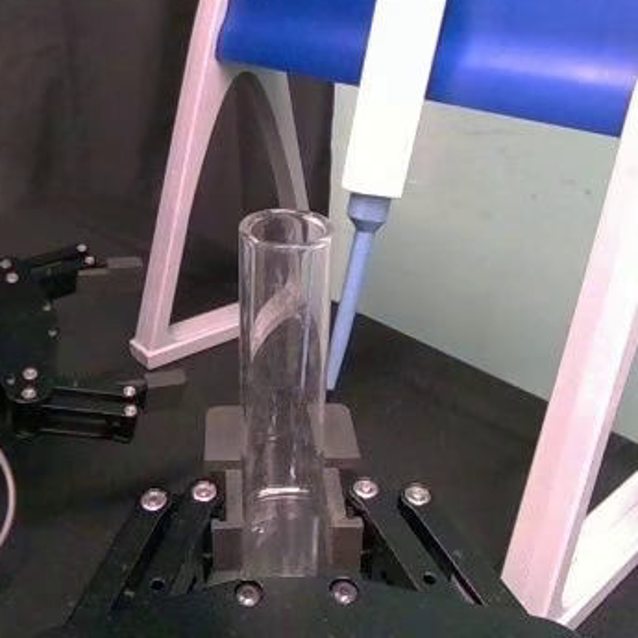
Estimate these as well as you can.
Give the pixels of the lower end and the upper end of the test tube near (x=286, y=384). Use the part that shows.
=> (x=282, y=578) and (x=290, y=209)
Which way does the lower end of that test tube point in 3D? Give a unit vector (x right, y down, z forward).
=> [-0.04, 0.91, 0.42]
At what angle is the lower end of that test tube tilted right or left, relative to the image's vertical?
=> Left by 1 degree
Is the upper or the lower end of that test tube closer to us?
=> The upper end
